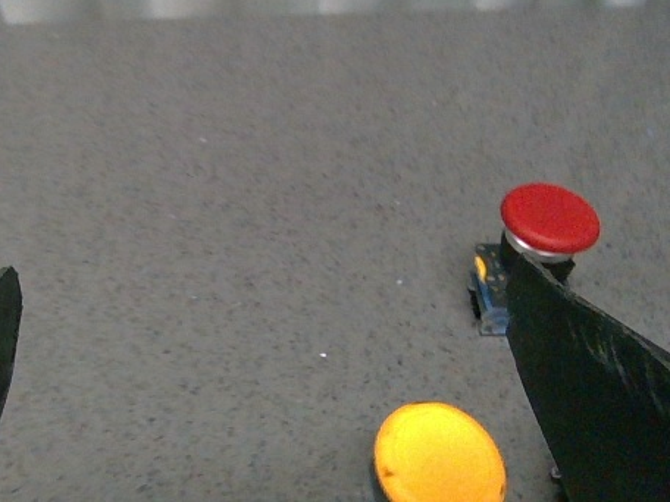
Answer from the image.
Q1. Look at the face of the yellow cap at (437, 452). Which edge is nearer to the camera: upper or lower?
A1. Lower.

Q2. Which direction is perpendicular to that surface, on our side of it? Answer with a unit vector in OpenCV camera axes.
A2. x=0.06, y=-0.63, z=-0.77

